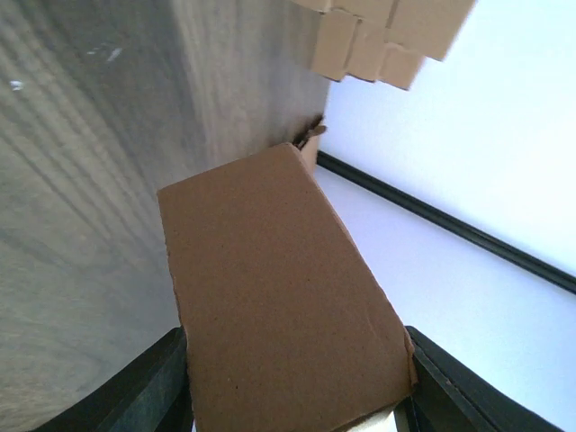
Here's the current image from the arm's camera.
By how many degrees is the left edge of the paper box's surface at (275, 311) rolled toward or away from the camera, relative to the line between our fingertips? away from the camera by 5 deg
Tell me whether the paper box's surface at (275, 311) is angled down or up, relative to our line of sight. up
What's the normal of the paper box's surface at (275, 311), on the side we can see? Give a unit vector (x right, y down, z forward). [-0.11, -0.60, -0.79]
